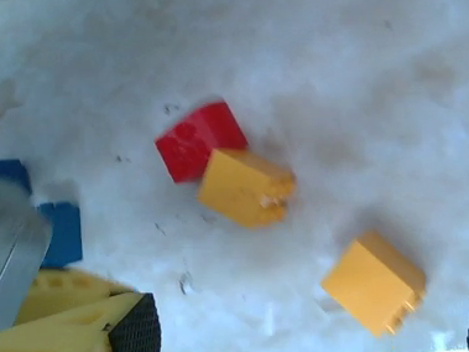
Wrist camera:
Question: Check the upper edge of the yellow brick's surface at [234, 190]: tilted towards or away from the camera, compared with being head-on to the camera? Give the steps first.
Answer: Normal (right, down, forward): (-0.50, 0.10, -0.86)
Result: towards the camera

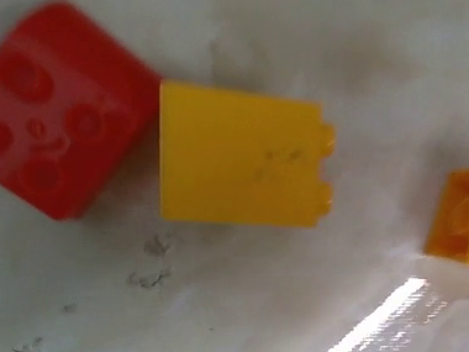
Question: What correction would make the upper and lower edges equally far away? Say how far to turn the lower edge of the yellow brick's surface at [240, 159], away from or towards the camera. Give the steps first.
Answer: Normal (right, down, forward): (0.07, -0.03, -1.00)
Result: turn it 3 deg away from the camera

